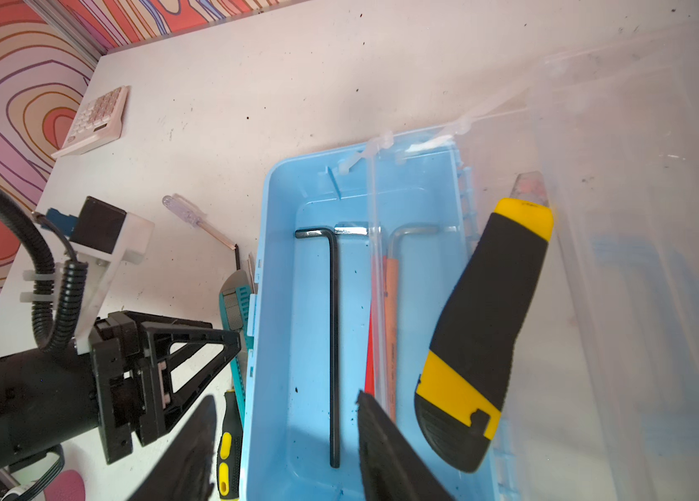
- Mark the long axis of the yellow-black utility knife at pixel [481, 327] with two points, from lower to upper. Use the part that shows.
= [438, 456] and [525, 199]
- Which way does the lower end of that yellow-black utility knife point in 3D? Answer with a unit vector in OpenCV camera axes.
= x=-0.40, y=0.88, z=-0.26
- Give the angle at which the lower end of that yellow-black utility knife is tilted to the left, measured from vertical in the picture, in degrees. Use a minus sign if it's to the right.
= 19
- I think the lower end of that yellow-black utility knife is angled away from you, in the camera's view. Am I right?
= No.
